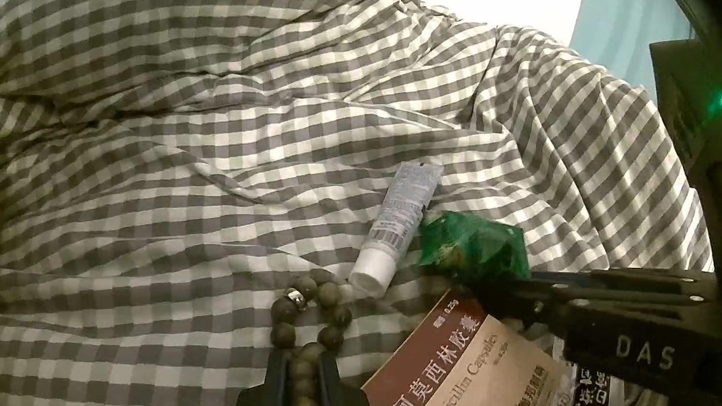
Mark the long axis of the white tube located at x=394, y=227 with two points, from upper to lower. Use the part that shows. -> x=425, y=157 and x=360, y=297
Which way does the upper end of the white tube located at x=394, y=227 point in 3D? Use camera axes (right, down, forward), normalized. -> (0.35, -0.55, 0.76)
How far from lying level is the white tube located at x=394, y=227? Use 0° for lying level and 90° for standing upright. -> 2 deg
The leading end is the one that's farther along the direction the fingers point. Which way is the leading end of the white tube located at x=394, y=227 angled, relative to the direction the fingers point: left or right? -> right
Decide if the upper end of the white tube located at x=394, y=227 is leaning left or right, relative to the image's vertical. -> right
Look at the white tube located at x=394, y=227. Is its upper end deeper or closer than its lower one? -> deeper
